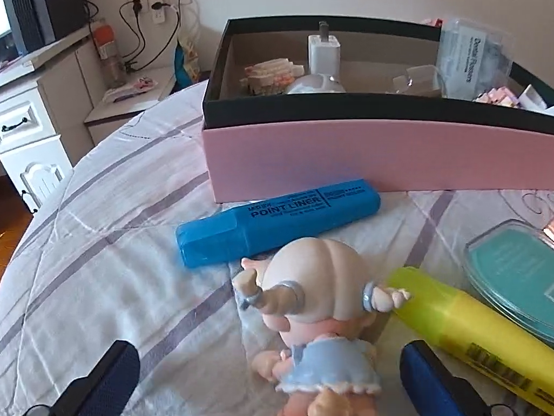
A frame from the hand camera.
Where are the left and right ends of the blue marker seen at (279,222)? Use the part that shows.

(180,252) and (378,194)

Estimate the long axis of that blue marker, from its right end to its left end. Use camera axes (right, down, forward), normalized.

x=-0.92, y=0.26, z=-0.31

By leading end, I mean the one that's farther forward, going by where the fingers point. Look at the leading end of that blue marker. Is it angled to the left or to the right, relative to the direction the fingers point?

Right.

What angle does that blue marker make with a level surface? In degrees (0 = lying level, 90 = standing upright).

2 degrees.

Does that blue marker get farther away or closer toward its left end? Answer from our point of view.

Closer.

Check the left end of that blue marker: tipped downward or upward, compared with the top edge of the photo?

Down.

